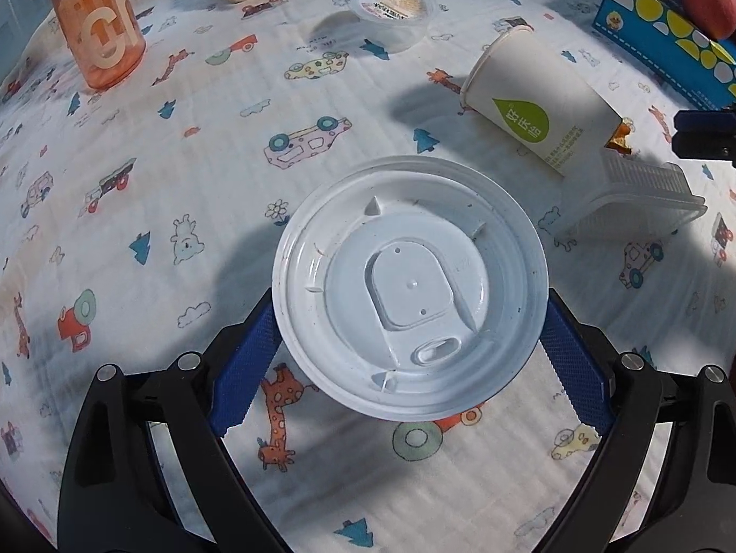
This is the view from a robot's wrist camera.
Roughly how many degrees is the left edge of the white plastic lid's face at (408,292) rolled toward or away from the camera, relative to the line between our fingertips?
3 deg toward
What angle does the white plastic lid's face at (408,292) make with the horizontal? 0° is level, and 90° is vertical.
5 deg
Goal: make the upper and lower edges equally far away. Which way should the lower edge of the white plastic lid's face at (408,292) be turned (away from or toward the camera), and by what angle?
turn it 11 deg away from the camera
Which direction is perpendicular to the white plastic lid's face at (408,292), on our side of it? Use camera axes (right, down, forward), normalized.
(-0.05, -0.23, -0.97)
